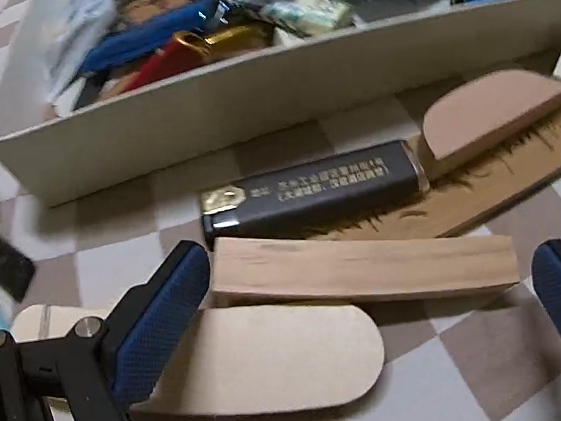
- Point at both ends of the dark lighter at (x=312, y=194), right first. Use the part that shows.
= (x=424, y=166) and (x=200, y=219)
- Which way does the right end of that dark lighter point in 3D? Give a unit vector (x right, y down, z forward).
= x=0.97, y=-0.23, z=-0.01
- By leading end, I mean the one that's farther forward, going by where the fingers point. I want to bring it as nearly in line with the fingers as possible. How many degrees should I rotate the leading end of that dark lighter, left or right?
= Turn it left by 73 degrees.
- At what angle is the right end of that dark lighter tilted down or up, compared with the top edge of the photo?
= Up by 13 degrees.
